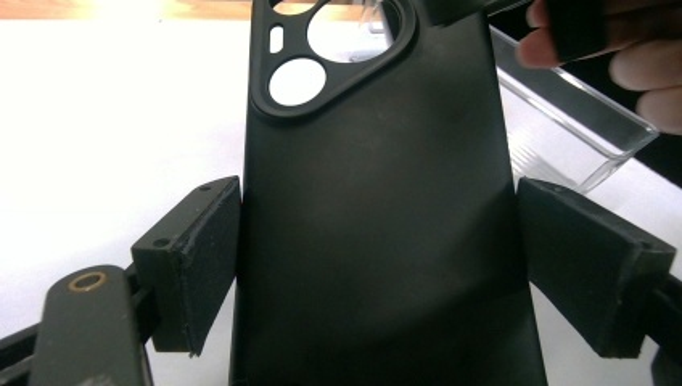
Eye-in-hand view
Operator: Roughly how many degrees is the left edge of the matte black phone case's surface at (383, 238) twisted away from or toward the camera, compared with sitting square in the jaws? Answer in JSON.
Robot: {"direction": "away", "degrees": 6}
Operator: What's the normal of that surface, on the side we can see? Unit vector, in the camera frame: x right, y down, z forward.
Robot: x=-0.11, y=-0.24, z=-0.96
